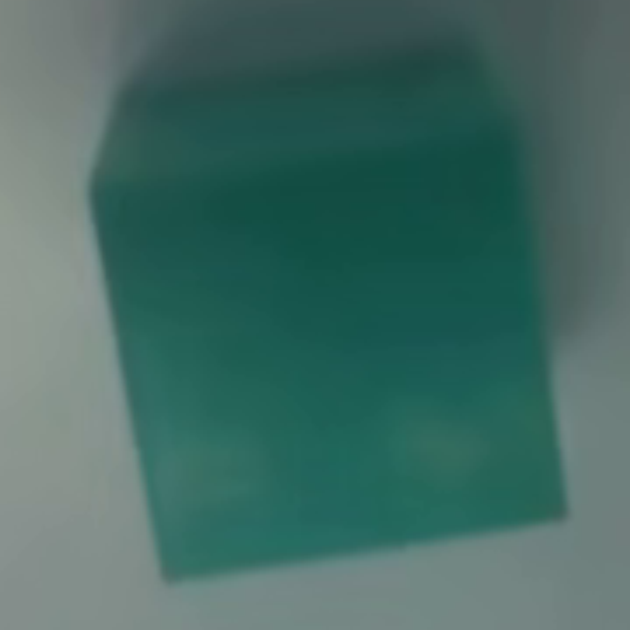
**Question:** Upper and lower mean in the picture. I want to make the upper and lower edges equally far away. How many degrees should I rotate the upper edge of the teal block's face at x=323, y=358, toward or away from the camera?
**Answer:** Turn it 15 deg away from the camera.

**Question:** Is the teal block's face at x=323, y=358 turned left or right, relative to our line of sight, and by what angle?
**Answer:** 2 deg right.

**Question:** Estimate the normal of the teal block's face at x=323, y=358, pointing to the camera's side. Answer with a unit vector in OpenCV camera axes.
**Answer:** x=0.04, y=0.24, z=-0.97

